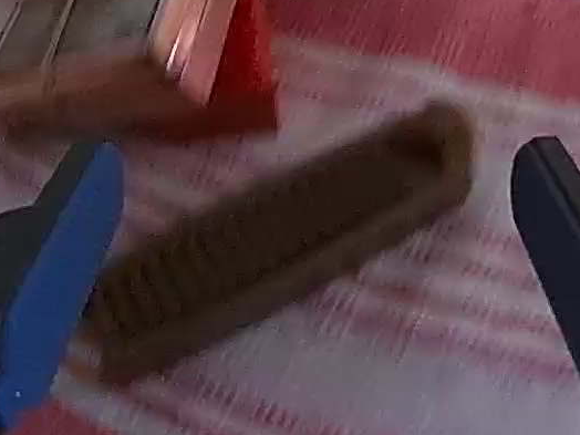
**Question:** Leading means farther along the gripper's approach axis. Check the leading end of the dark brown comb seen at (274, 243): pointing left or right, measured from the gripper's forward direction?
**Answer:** Right

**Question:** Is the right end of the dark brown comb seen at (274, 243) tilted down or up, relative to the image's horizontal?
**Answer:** Up

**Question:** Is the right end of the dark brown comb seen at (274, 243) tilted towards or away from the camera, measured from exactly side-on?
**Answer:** Away

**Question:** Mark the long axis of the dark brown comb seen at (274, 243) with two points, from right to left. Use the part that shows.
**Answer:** (476, 124) and (65, 345)

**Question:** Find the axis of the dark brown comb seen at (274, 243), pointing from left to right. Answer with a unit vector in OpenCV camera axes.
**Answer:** [0.86, -0.48, 0.17]

